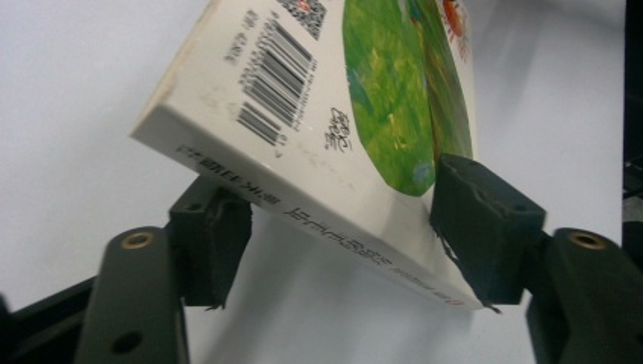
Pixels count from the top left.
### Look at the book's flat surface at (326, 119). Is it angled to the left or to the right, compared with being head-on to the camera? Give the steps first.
Normal (right, down, forward): (0.65, -0.19, -0.74)
Result: to the right

